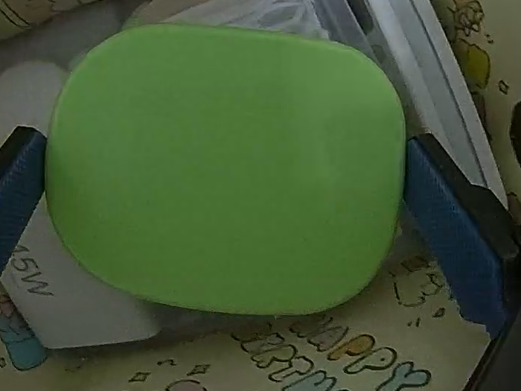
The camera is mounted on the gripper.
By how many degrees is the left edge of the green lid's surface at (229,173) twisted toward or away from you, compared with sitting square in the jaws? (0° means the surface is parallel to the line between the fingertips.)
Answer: away by 2 deg
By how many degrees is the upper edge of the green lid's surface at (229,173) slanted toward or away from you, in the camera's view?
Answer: toward by 5 deg
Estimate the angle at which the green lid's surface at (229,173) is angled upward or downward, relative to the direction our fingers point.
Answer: up by 31 deg
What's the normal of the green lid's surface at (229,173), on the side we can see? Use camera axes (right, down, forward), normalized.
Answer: [0.06, 0.13, -0.99]
